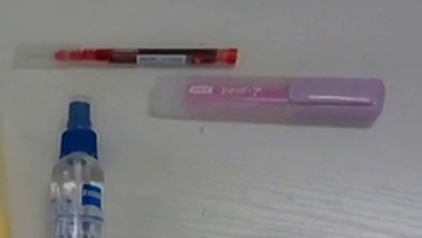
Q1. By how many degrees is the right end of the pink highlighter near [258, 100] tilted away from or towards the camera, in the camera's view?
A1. towards by 3°

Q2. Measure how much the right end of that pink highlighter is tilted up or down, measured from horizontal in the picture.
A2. down by 2°

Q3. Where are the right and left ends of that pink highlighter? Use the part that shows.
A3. [382, 105] and [150, 96]

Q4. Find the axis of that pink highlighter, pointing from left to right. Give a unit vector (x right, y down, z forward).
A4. (0.99, 0.09, -0.11)

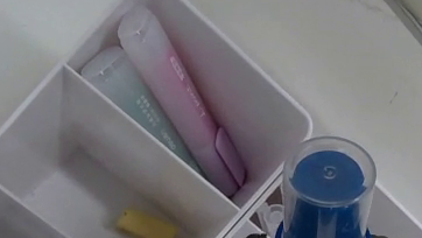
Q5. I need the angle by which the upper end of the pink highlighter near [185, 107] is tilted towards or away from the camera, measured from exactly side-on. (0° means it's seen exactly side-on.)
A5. towards by 35°

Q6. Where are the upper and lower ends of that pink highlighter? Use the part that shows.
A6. [126, 11] and [237, 191]

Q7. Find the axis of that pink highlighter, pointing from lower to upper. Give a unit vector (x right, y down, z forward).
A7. (-0.39, -0.71, -0.58)

